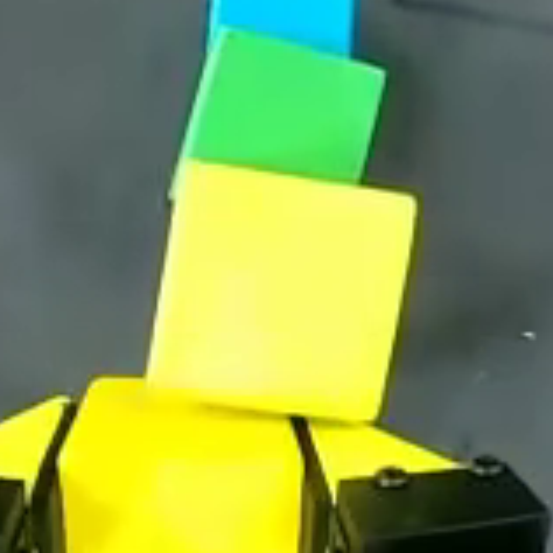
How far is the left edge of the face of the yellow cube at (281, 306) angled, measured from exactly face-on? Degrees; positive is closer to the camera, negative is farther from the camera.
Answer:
7
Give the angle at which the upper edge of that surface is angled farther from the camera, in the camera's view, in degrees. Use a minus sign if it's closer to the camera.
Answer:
-10
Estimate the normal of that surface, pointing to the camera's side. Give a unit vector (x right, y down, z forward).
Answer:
x=0.11, y=0.14, z=-0.99
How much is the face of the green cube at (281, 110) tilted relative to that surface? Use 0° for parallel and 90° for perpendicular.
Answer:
4°
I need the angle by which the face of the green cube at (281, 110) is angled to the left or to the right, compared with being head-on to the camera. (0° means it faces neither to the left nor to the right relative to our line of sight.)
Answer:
7° right
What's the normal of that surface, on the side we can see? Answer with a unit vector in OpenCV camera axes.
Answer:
x=0.12, y=0.06, z=-0.99
